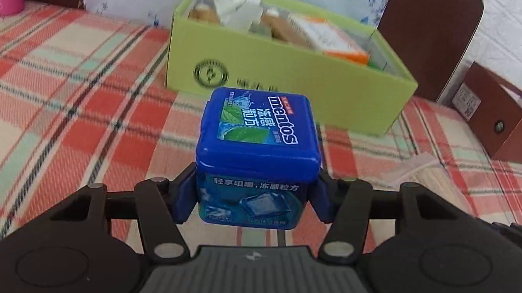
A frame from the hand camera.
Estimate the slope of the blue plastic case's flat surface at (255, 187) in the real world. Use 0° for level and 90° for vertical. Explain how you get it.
Normal (right, down, forward): x=0.02, y=0.58, z=-0.81
Up: x=0.29, y=-0.65, z=-0.70
Result: 79 degrees
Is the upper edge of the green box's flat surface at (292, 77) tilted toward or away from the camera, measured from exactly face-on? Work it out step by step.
Normal (right, down, forward): x=-0.01, y=0.74, z=-0.67
Result: toward
